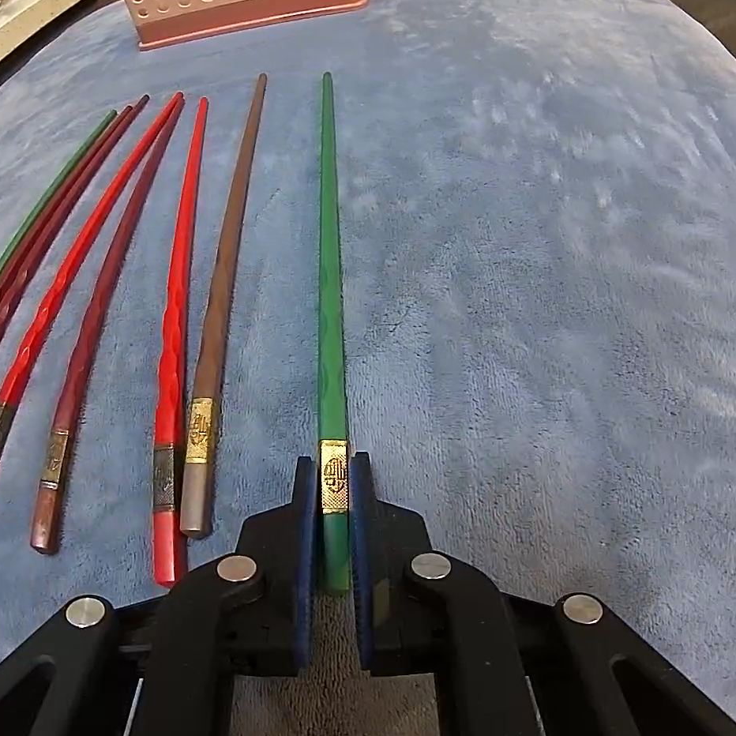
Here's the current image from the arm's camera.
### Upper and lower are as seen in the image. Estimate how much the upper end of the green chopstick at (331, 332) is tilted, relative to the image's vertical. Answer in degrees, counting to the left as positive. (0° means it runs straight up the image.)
1

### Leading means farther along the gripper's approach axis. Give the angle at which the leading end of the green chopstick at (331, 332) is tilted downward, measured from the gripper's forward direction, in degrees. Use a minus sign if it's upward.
-42

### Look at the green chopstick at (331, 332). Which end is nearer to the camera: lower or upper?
Lower

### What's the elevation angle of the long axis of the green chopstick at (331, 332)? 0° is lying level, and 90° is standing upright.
2°

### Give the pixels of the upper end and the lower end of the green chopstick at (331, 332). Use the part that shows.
(326, 73) and (336, 592)

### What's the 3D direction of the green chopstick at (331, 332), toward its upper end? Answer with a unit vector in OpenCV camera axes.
(-0.05, -0.85, 0.52)

